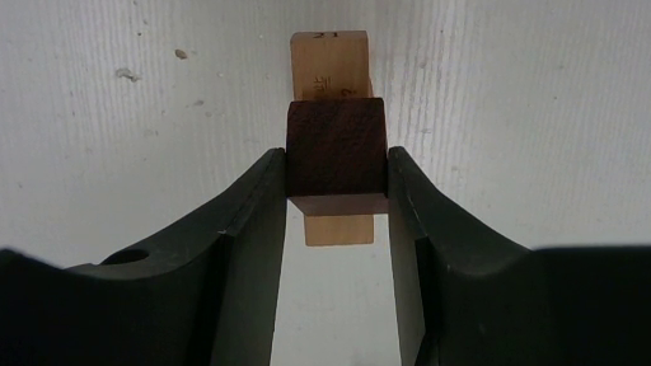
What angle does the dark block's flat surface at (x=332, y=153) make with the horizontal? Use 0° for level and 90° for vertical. 35 degrees
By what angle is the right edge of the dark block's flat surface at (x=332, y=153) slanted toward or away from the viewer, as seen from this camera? 5 degrees toward
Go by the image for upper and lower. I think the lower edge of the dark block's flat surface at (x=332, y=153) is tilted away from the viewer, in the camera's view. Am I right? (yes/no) No
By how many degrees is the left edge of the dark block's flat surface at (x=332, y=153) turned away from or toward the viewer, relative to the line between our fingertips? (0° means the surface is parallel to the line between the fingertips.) 2 degrees away
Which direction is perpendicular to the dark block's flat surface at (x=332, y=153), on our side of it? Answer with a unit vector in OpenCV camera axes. x=-0.10, y=-0.12, z=-0.99
